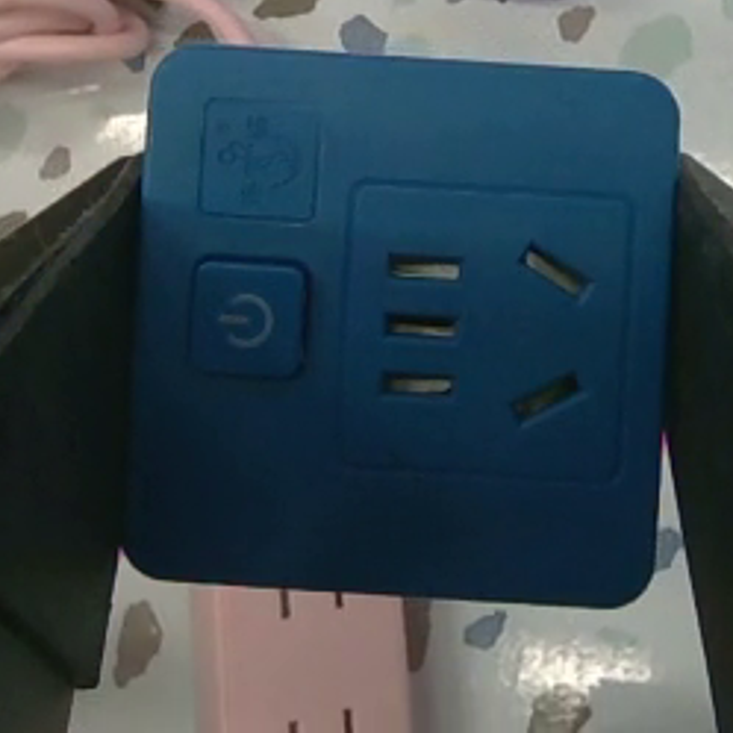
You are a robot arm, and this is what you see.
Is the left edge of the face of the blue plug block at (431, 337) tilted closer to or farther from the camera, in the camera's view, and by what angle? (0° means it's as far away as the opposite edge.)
1 degree farther from the camera
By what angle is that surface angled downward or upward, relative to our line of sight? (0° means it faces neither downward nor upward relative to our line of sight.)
7 degrees downward
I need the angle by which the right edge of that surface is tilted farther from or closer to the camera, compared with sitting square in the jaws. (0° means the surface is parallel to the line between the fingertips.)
2 degrees closer to the camera
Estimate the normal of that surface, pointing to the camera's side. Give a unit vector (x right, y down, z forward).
[-0.07, 0.14, -0.99]
